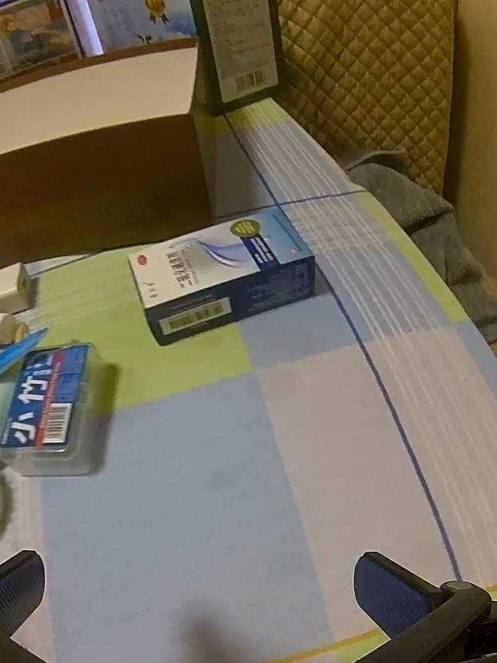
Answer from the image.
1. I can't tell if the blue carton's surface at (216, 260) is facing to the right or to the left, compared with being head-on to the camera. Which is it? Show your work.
Normal (right, down, forward): [-0.09, -0.64, -0.76]
Result: left
